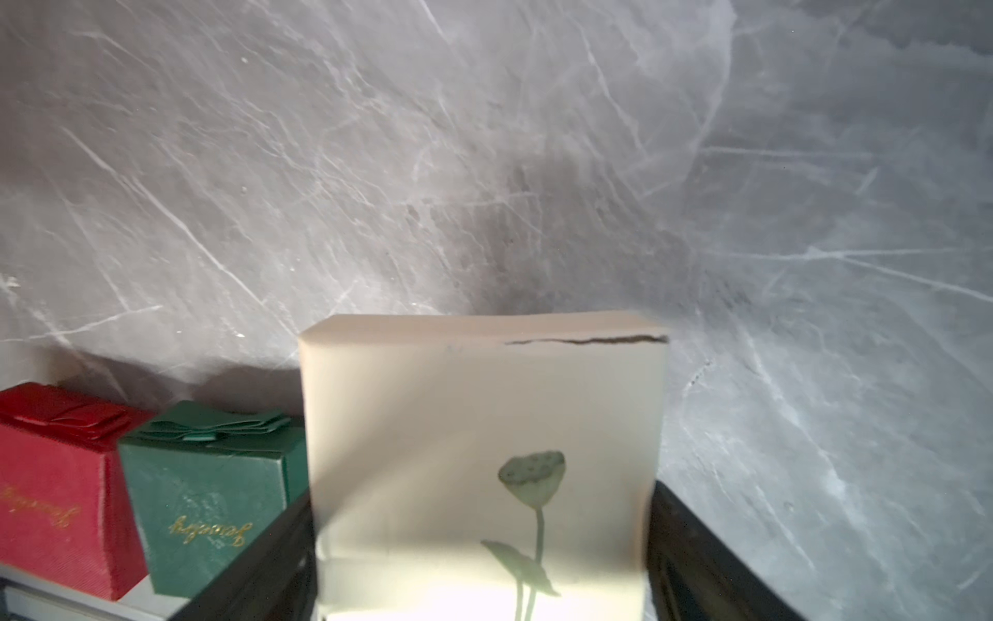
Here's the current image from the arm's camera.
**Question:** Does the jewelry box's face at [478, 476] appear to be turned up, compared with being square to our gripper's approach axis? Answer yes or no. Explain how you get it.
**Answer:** Normal (right, down, forward): (0.07, 0.17, -0.98)
Fingers: (-0.02, -0.46, 0.89)
Result: yes

